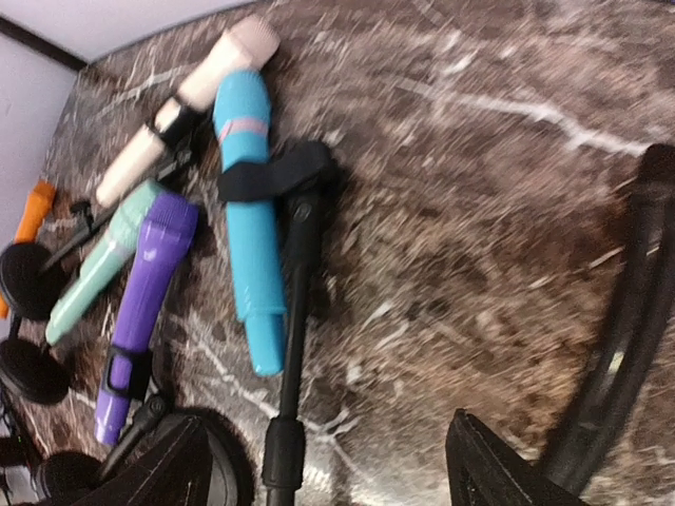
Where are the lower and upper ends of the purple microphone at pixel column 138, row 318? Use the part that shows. column 108, row 444 and column 180, row 196
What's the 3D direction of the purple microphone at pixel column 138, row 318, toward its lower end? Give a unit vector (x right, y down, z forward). [-0.35, 0.93, -0.08]
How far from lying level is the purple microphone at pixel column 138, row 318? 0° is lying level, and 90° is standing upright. 3°
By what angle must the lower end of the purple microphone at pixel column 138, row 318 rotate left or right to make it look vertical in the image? turn it right by 16°
